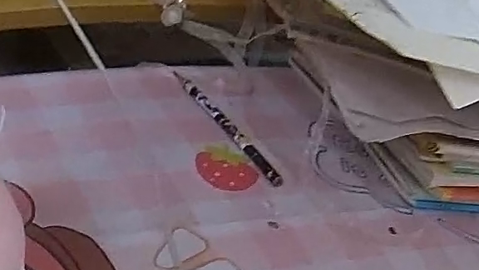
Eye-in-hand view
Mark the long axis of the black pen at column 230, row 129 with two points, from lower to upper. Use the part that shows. column 280, row 185 and column 176, row 74
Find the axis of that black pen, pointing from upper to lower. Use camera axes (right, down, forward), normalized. x=0.52, y=0.54, z=-0.66
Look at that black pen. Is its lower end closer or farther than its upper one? closer
